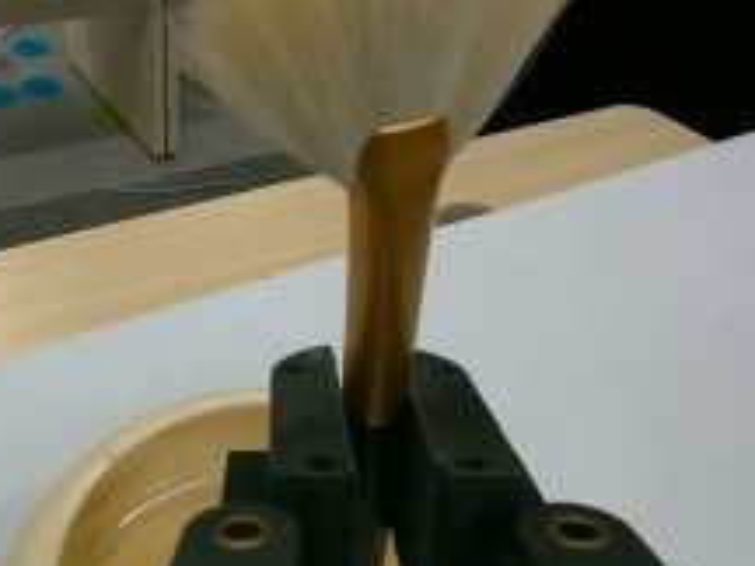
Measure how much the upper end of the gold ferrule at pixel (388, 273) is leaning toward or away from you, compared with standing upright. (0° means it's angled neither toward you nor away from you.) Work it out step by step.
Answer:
Ends: upper (402, 114); lower (375, 425)
Axis, lower to upper (right, down, forward): x=0.06, y=-0.87, z=-0.49
Up: x=0.16, y=-0.79, z=-0.60
Result: 7 deg away
